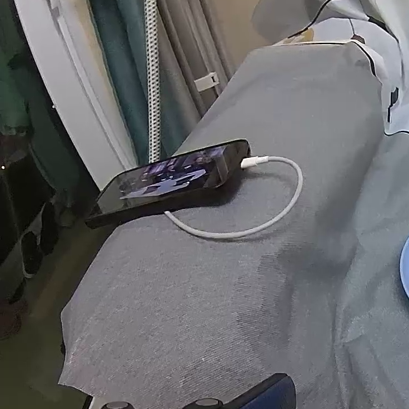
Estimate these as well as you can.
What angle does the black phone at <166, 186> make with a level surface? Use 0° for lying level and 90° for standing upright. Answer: 4 degrees
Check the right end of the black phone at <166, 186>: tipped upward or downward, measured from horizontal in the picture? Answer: Upward
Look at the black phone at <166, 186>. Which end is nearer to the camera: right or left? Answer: The right end
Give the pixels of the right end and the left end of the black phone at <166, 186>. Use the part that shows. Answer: <253, 163> and <83, 213>
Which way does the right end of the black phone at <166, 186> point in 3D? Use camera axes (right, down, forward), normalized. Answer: (0.88, -0.19, -0.43)
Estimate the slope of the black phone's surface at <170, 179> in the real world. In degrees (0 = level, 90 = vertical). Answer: 3 degrees
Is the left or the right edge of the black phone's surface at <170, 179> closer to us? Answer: The right edge
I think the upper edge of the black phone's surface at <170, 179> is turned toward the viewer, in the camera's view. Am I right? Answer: No
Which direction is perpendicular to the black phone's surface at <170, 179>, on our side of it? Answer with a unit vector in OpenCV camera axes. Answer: (-0.40, -0.78, -0.48)
